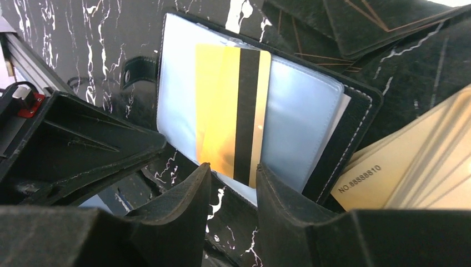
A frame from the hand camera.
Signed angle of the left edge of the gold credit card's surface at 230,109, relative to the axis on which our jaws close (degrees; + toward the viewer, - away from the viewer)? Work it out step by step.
Normal (right, down, forward): x=-0.62, y=0.26, z=-0.74
Line between the fingertips: x=1.00, y=-0.01, z=0.01
Result: -39
